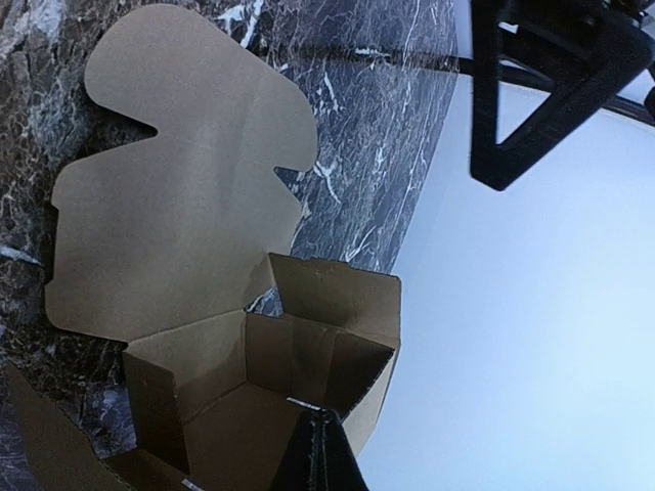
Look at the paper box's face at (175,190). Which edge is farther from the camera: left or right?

right

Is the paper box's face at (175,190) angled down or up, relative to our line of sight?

down

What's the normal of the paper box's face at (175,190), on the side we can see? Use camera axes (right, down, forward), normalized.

(0.86, 0.27, -0.43)

